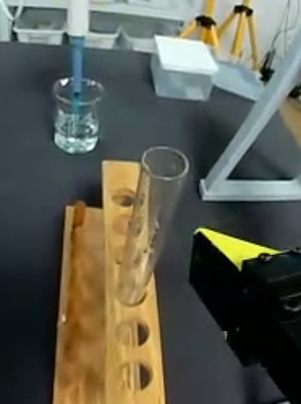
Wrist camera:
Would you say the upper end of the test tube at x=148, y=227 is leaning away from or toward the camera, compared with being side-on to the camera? toward
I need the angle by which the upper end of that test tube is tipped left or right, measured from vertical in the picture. 15 degrees right
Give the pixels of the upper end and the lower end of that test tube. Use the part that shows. x=168, y=147 and x=126, y=304
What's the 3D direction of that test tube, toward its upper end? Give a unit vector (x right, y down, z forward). (0.15, -0.67, -0.73)
